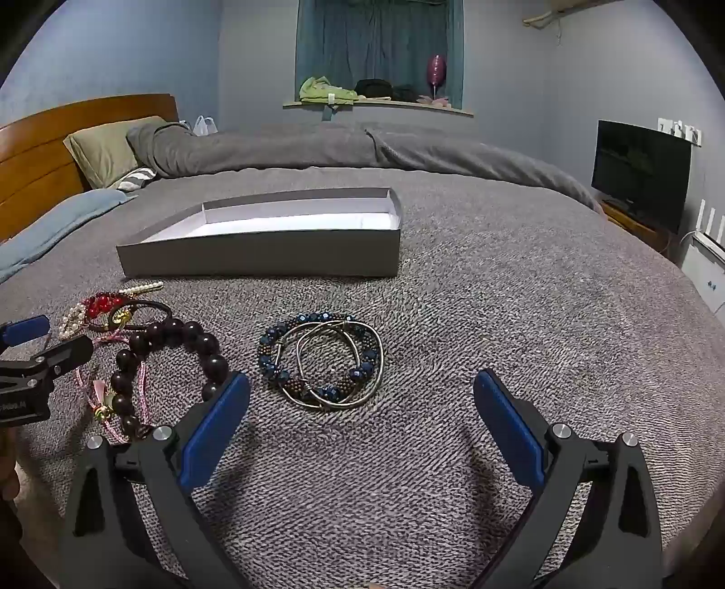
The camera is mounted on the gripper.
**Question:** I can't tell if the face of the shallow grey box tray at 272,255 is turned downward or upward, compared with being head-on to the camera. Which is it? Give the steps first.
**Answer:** Normal (right, down, forward): [-0.06, 0.53, -0.85]
Result: down

